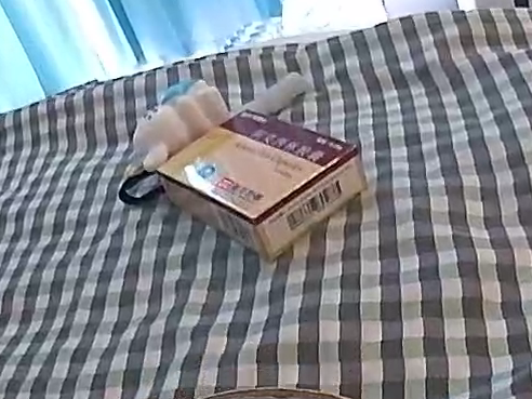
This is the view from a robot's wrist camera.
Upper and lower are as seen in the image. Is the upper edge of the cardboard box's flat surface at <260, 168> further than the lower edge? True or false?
true
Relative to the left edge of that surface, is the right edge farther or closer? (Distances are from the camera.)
closer
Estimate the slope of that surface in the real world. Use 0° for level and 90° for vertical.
0 degrees
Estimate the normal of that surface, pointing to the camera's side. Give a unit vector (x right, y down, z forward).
(-0.30, -0.78, -0.56)
